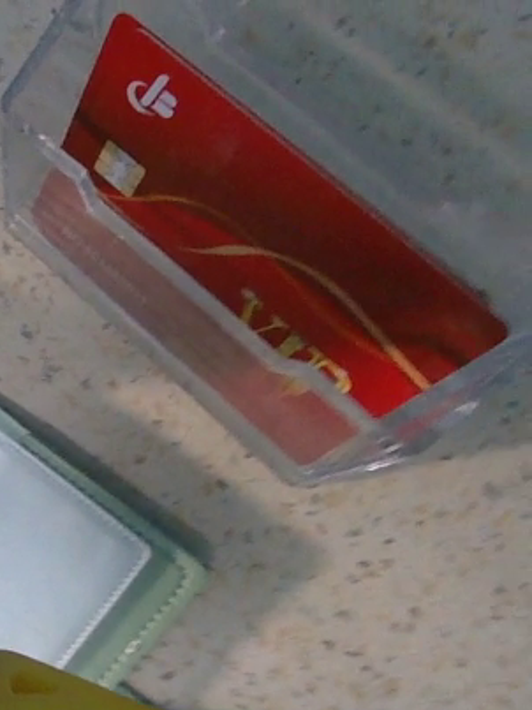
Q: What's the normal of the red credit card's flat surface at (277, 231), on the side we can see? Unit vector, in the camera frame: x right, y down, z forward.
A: [-0.42, 0.50, -0.76]
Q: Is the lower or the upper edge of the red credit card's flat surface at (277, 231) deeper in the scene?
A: Lower
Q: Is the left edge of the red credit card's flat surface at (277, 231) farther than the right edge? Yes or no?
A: Yes
